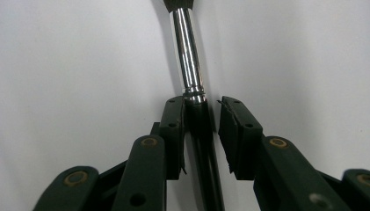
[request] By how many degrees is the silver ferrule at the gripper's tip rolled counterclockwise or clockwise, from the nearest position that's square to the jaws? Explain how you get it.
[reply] Ends: upper (179, 8); lower (195, 103)
Axis, lower to upper (right, down, forward): (-0.16, -0.99, -0.03)
Fingers: (0.00, -0.31, 0.95)
Result: 10 deg counterclockwise
